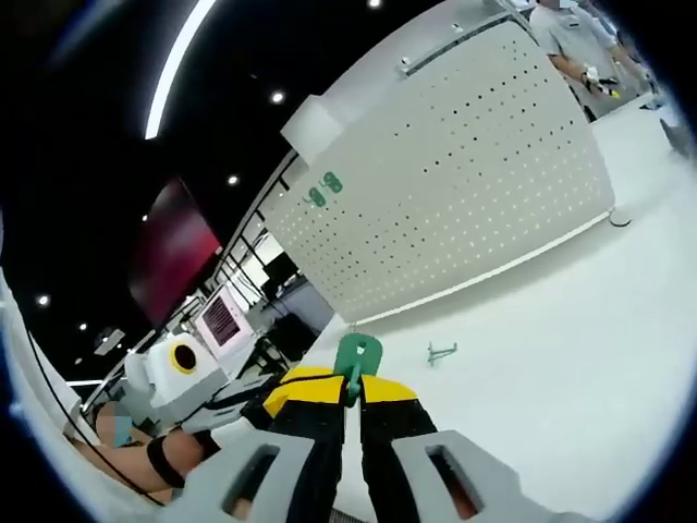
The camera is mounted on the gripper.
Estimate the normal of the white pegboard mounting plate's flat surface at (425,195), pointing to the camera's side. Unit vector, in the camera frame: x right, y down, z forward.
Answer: (-0.42, 0.50, -0.76)
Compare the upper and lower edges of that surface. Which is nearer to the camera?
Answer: upper
